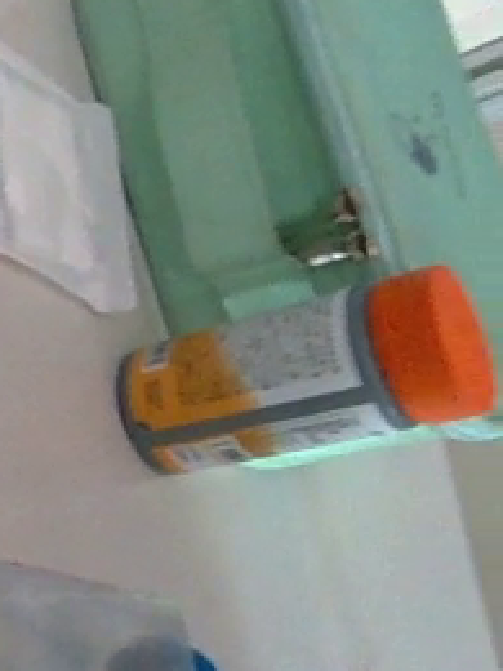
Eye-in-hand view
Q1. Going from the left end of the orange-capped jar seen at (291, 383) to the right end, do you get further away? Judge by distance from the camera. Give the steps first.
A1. Ends: right (484, 327); left (126, 431)
Axis, left to right (right, down, forward): x=0.89, y=-0.33, z=-0.33
Result: No.

